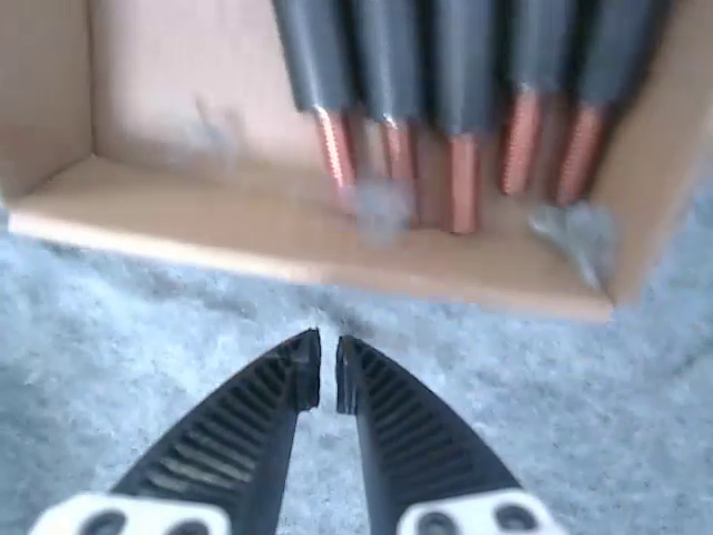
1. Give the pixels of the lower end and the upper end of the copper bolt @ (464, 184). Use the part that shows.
(464, 233) and (464, 134)
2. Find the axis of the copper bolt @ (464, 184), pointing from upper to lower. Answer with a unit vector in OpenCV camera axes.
(0.10, 0.91, 0.41)
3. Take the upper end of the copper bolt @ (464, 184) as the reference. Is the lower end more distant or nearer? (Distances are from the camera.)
More distant.
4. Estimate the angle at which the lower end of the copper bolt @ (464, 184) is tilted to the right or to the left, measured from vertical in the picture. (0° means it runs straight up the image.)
0 degrees.
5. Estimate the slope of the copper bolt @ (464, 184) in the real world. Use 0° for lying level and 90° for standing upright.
4 degrees.
